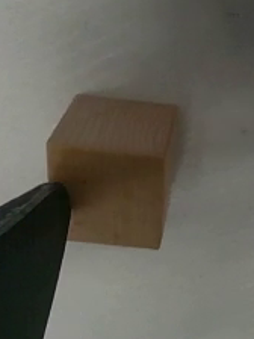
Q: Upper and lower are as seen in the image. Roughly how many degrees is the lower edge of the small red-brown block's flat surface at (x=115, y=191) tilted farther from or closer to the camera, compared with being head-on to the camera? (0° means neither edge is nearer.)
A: farther by 33°
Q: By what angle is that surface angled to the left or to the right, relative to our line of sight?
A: left by 11°
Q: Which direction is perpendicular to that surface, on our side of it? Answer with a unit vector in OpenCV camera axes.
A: [-0.14, 0.50, -0.85]
